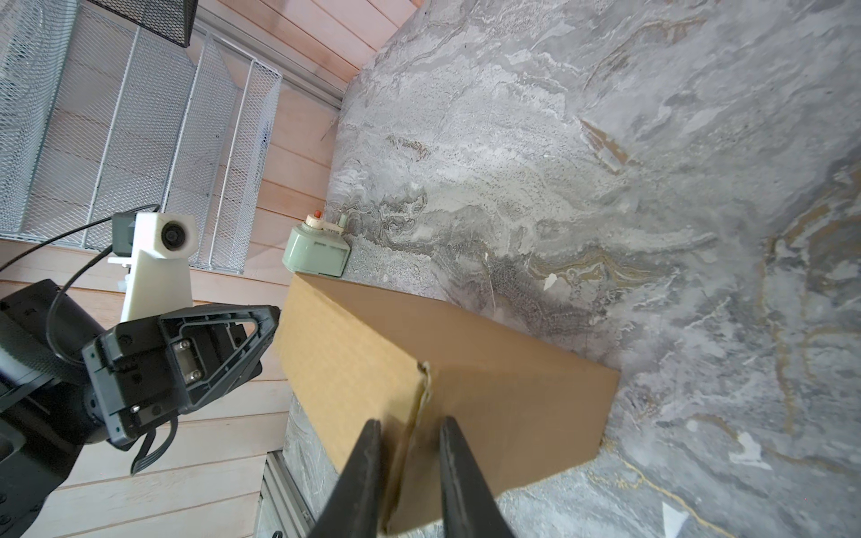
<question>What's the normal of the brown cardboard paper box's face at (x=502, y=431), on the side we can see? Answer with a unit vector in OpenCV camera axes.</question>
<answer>[0.63, 0.19, -0.75]</answer>
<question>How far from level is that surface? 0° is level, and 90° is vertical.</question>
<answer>90 deg</answer>
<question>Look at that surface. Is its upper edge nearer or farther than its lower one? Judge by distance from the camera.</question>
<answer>Nearer</answer>
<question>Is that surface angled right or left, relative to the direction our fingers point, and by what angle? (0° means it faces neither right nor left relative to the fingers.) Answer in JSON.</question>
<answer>{"direction": "right", "degrees": 35}</answer>
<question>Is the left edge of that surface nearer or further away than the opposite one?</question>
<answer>Nearer</answer>
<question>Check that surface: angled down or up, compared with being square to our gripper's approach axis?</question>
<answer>Up</answer>
